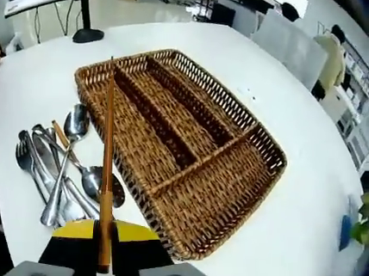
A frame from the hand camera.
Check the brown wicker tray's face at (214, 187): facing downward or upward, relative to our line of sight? up
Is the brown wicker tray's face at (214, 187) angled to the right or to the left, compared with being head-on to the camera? right
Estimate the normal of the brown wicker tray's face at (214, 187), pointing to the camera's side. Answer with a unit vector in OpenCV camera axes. [0.31, -0.58, -0.75]
